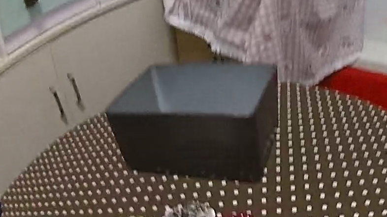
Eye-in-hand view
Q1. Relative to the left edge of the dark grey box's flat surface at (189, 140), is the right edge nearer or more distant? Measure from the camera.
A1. Nearer.

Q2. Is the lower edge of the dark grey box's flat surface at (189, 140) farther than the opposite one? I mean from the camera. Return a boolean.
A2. True

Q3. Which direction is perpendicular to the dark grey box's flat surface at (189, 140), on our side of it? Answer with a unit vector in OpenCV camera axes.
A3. (-0.38, 0.54, -0.76)

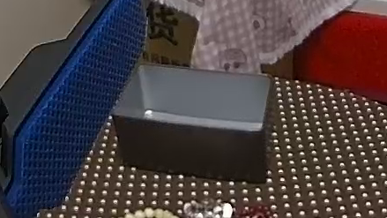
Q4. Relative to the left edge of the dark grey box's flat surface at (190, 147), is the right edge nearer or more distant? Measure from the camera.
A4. Nearer.

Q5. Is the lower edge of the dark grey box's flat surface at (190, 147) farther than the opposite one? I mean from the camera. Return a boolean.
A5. True

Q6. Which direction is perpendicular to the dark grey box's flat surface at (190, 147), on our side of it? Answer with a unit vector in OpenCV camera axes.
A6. (-0.22, 0.61, -0.76)

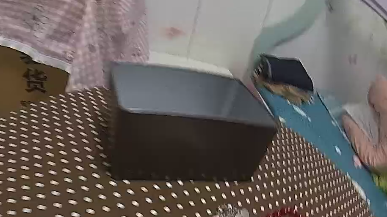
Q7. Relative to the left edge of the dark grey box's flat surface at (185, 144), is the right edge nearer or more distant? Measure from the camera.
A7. More distant.

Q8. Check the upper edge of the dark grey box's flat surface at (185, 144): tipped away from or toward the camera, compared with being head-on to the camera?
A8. Toward the camera.

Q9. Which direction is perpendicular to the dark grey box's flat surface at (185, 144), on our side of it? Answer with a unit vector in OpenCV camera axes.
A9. (0.31, 0.53, -0.79)

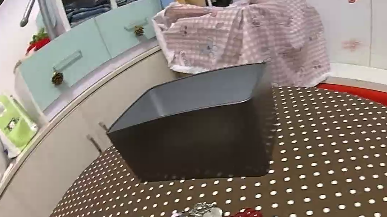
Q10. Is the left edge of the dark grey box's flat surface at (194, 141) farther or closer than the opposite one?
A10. Farther.

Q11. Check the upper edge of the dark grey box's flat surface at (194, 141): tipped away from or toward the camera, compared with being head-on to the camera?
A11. Toward the camera.

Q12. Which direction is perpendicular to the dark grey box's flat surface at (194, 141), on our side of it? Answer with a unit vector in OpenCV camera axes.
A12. (-0.34, 0.50, -0.80)

